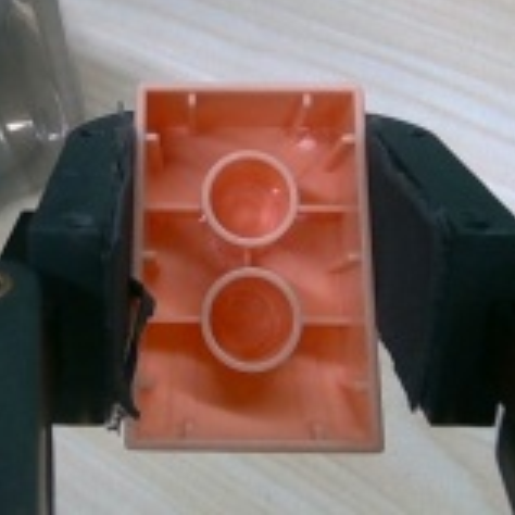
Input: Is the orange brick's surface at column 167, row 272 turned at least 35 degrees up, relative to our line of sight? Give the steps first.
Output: Normal (right, down, forward): (0.05, -0.25, -0.97)
Result: nope
